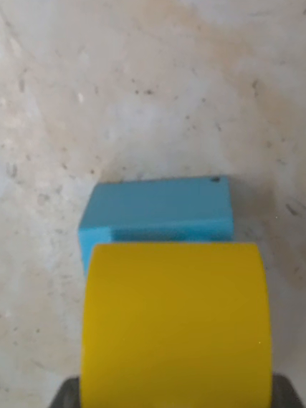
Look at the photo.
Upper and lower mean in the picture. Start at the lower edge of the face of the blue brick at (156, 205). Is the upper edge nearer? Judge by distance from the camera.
No.
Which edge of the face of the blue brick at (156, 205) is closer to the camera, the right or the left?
Right.
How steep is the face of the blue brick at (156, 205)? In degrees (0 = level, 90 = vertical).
88°.
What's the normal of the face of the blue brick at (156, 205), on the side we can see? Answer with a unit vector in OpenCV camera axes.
x=-0.10, y=-0.86, z=-0.50
